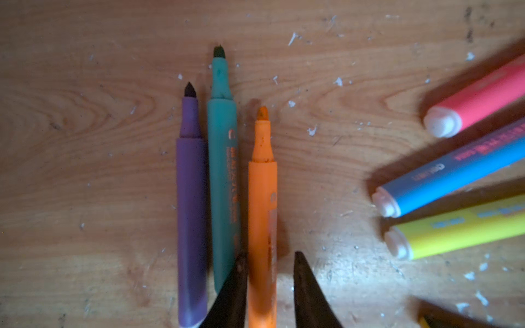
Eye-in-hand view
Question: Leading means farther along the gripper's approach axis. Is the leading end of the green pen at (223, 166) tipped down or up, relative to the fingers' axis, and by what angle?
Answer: Up by 65°.

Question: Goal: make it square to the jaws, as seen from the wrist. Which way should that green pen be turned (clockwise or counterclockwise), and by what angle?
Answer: Turn it clockwise by 2°.

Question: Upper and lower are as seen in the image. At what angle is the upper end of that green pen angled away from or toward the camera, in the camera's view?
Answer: Toward the camera by 6°.

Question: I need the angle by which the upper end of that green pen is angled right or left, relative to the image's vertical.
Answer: Left by 2°.

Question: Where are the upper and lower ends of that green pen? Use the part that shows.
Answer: (219, 45) and (228, 292)

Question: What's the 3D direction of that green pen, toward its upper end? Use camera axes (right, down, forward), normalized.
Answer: [-0.03, -1.00, -0.07]

